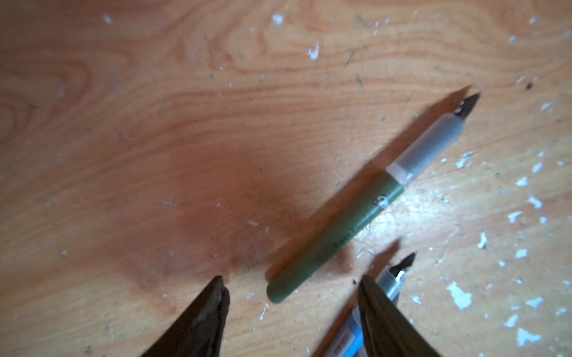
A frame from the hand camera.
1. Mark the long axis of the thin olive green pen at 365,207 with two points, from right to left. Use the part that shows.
483,95 and 268,298
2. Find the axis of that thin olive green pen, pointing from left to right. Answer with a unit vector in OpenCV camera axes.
[0.67, -0.70, -0.25]
